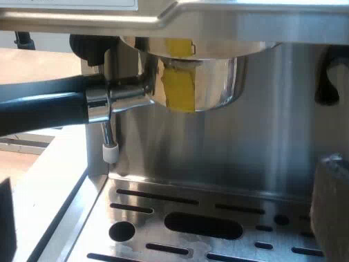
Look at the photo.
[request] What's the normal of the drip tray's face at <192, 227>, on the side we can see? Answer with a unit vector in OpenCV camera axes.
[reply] [-0.01, -0.84, -0.55]
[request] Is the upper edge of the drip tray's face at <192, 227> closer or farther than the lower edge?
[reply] farther
